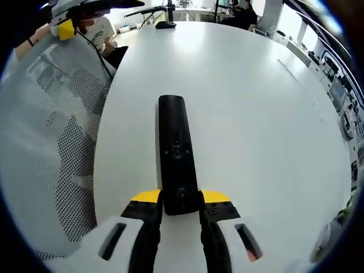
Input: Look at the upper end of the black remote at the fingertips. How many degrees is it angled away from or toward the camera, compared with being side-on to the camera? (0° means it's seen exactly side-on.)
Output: away by 19°
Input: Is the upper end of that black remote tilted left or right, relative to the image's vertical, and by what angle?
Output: left by 6°
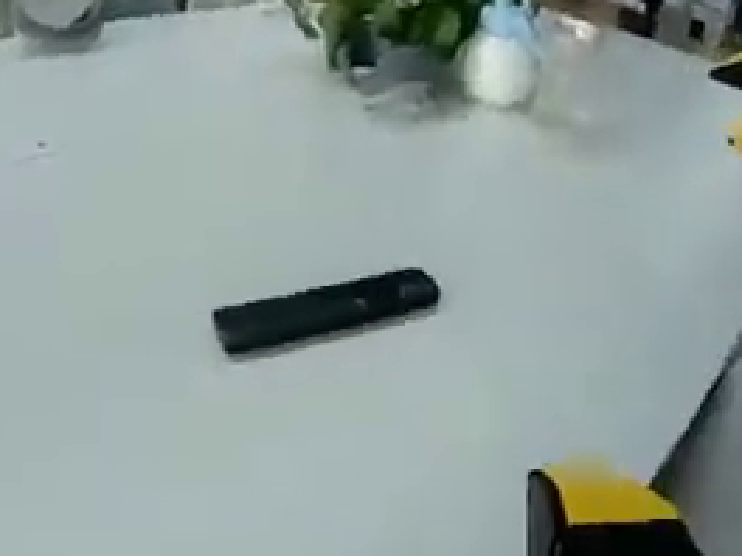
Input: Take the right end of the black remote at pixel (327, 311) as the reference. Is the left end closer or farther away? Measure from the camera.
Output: closer
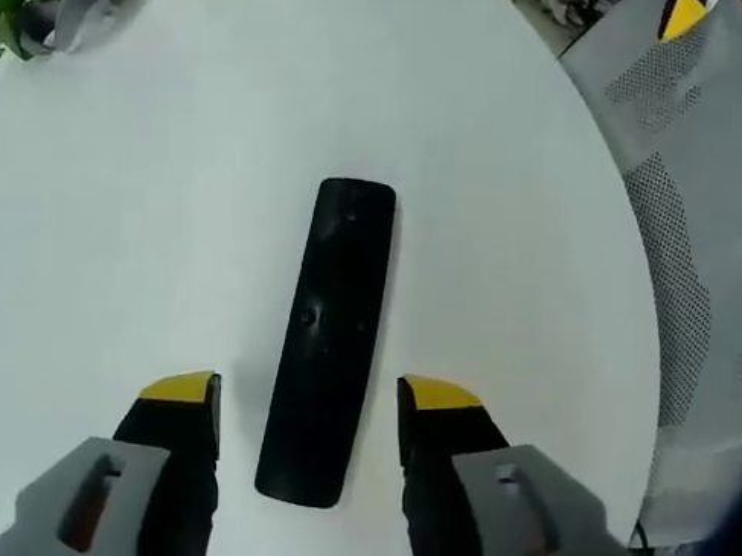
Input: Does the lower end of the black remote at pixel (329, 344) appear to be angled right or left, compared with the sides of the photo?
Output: left
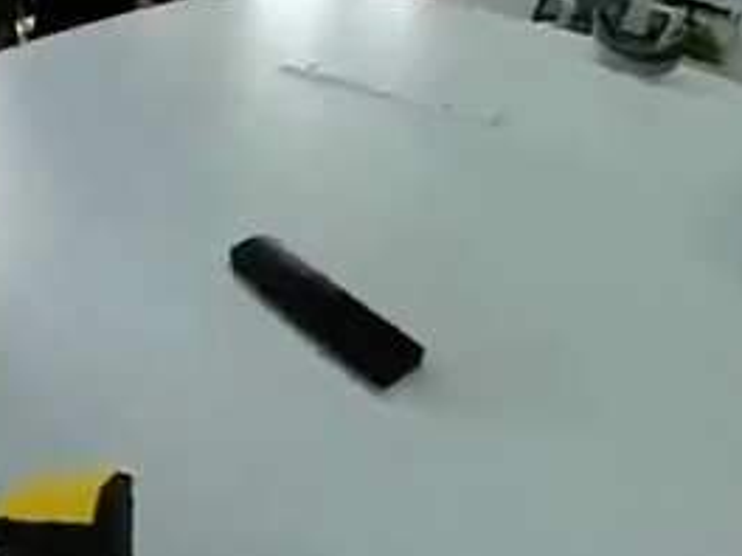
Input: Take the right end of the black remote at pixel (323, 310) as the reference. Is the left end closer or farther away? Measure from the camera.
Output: farther away
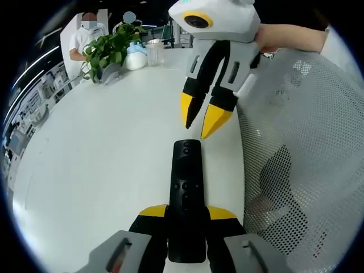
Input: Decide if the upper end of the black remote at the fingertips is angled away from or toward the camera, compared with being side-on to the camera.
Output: away
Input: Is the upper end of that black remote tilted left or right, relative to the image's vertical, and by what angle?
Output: left by 1°
